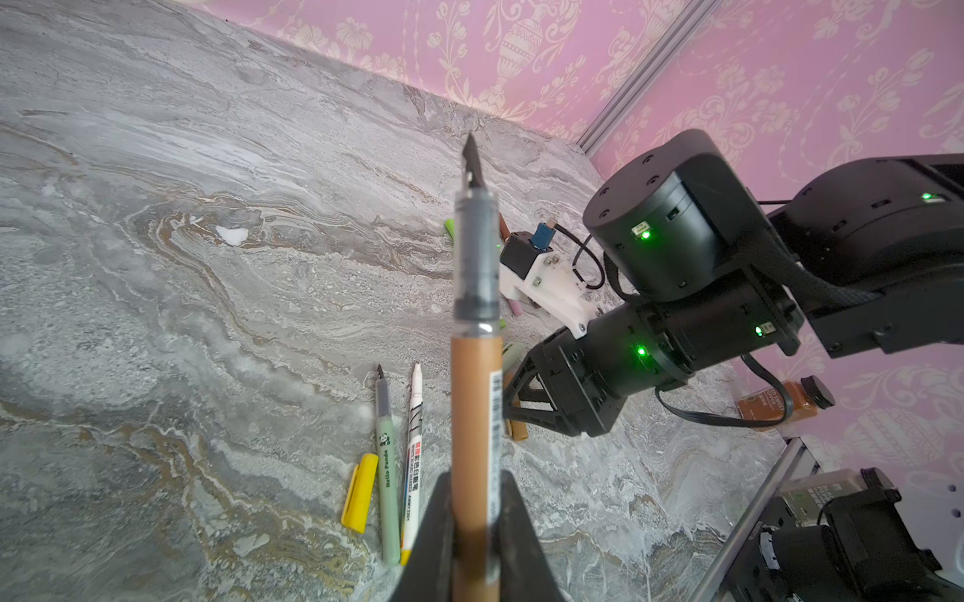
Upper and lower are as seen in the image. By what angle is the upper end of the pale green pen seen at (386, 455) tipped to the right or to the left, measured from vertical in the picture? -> to the left by 3°
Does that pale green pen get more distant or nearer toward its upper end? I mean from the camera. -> more distant
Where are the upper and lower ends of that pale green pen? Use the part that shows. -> (380, 364) and (392, 565)
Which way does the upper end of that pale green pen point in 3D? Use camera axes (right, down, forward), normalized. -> (-0.21, -0.83, 0.51)
